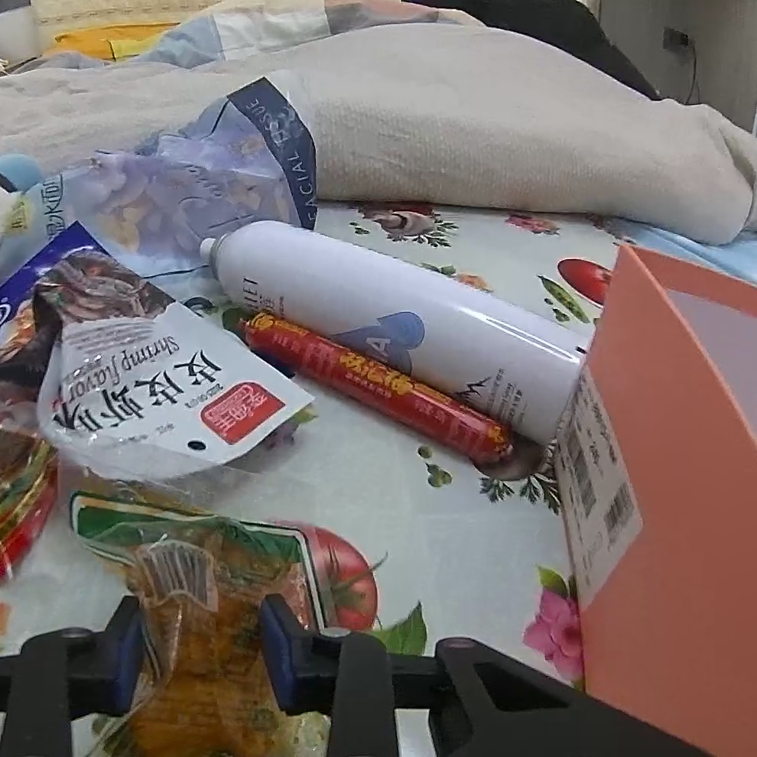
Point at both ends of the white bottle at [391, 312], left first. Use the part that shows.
[203, 240] and [570, 401]
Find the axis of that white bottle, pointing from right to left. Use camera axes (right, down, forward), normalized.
(-0.86, -0.42, 0.31)
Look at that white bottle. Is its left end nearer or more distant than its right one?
more distant
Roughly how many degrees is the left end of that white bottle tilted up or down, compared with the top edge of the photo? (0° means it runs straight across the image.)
24 degrees up
